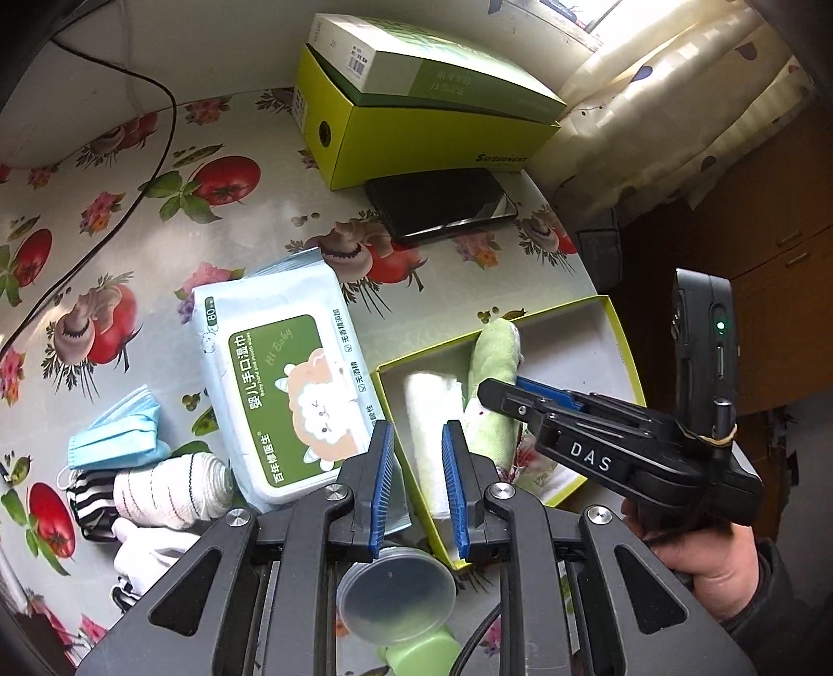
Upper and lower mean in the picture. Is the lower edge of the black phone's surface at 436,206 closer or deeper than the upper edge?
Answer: Closer.
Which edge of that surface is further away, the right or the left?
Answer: Right.
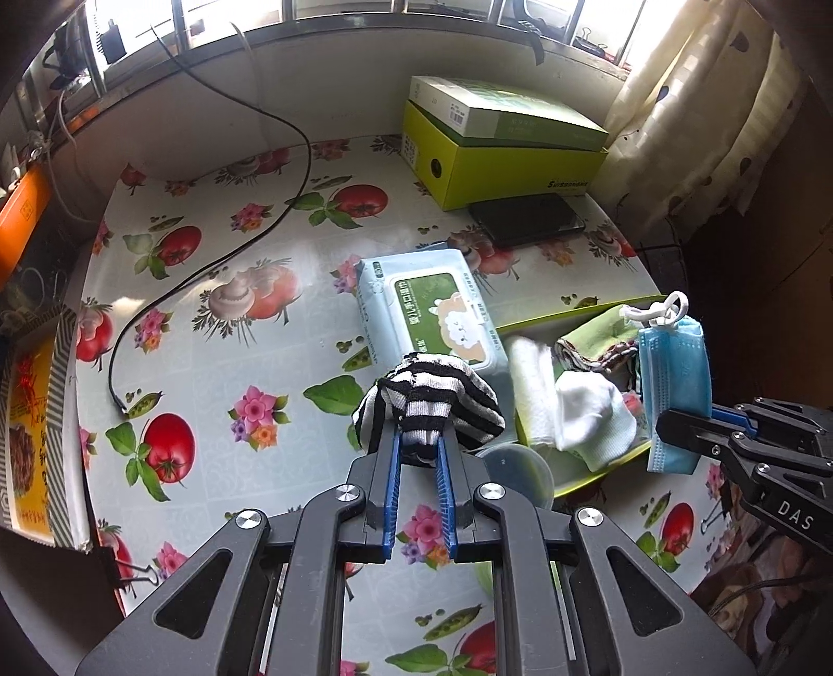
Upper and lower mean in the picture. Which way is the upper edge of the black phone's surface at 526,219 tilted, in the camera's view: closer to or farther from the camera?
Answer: Farther.
